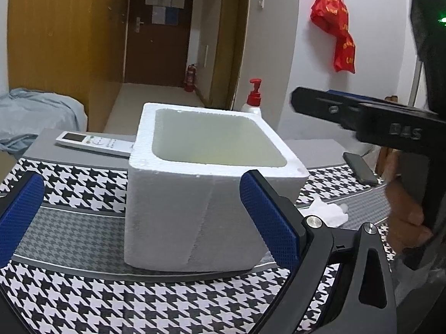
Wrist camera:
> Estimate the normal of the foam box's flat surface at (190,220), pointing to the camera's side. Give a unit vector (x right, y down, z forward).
x=0.21, y=0.56, z=-0.80
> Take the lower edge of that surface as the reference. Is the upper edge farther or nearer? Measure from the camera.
nearer
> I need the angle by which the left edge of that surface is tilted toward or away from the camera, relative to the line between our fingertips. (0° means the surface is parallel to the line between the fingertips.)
away by 6 degrees
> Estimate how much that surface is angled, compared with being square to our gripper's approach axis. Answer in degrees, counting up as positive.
-3
